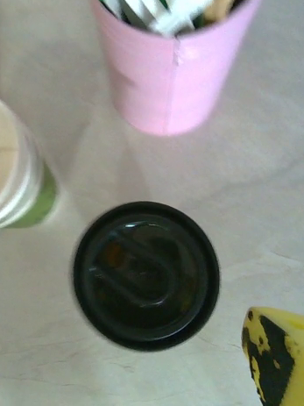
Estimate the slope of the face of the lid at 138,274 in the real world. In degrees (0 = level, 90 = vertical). 0 degrees
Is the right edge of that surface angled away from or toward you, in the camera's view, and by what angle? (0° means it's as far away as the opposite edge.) toward by 2 degrees
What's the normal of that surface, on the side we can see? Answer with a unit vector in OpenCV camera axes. x=0.01, y=-0.14, z=-0.99
